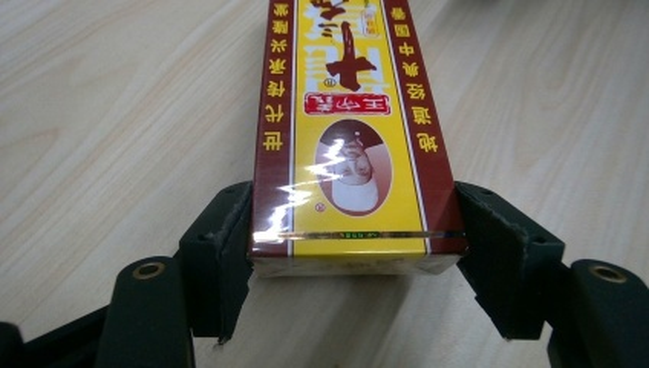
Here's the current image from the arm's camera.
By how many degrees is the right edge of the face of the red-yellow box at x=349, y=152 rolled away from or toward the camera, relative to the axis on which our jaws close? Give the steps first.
Normal (right, down, forward): [0.06, -0.45, -0.89]
Line between the fingertips: [1.00, 0.00, 0.00]
Result: away from the camera by 4 degrees
